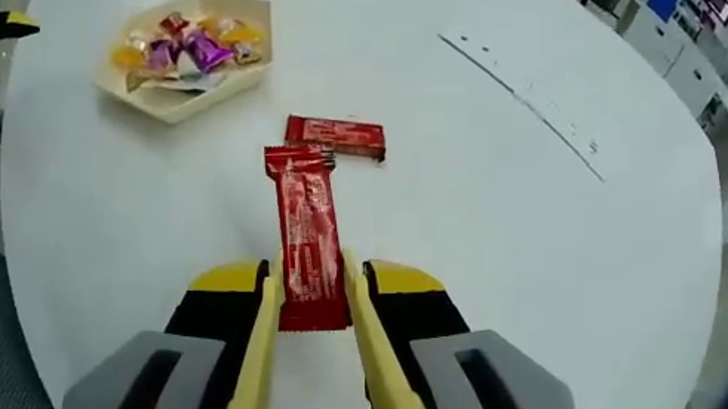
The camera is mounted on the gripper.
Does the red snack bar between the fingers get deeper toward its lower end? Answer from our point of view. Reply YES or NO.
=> NO
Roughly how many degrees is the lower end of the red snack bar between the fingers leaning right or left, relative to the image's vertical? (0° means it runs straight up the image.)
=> 7 deg right
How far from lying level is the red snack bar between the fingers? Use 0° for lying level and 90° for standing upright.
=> 4 deg
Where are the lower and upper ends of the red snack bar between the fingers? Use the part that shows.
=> (322, 331) and (298, 143)
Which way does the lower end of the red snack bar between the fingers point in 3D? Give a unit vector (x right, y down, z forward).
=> x=0.21, y=0.88, z=-0.43
